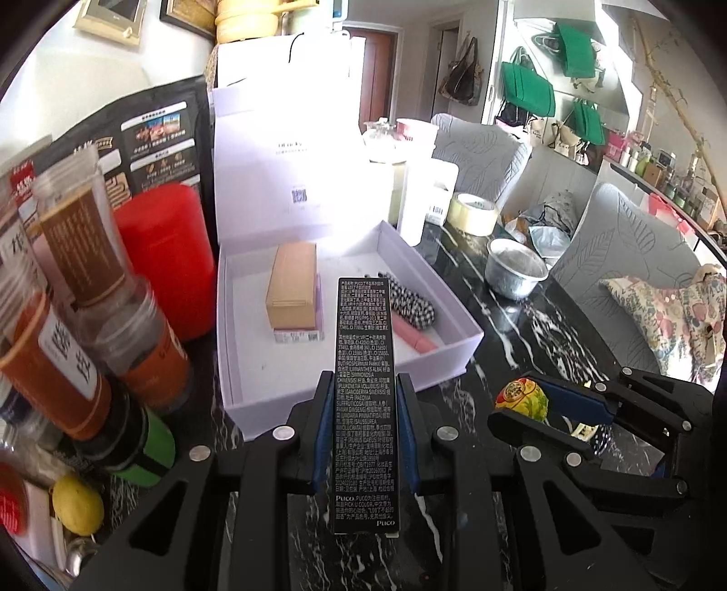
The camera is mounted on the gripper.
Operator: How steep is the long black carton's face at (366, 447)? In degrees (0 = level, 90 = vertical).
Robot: 15°
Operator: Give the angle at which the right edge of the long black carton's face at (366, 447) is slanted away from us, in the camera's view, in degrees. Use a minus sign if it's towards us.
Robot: 3
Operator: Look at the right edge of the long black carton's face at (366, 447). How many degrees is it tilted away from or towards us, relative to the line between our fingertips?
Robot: away by 1°
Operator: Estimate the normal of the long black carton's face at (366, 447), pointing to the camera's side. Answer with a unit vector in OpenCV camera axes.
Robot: (0.04, -0.55, -0.84)
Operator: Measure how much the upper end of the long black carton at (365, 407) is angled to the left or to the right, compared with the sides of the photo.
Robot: 0°
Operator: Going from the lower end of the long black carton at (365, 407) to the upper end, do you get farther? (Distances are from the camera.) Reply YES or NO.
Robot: YES
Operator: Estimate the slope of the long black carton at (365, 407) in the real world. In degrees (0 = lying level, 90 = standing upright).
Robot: 14°
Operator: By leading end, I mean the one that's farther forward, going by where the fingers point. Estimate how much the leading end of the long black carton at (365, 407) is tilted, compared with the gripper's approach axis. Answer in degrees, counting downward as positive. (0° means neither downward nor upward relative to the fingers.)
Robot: -43
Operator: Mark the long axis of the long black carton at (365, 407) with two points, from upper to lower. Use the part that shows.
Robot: (364, 277) and (365, 534)
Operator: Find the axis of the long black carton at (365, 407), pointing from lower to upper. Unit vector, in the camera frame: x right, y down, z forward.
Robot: (0.00, -0.83, 0.56)
